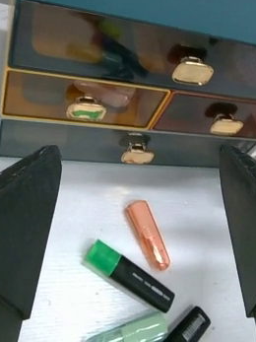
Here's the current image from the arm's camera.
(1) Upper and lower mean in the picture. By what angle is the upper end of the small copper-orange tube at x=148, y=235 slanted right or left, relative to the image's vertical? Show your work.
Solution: Ends: upper x=134, y=201; lower x=163, y=270
Result: 23 deg left.
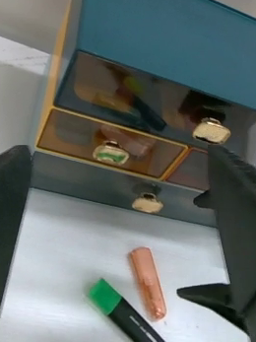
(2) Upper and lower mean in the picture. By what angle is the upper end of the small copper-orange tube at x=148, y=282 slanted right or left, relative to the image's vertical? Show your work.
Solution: Ends: upper x=138, y=248; lower x=159, y=319
Result: 17 deg left.
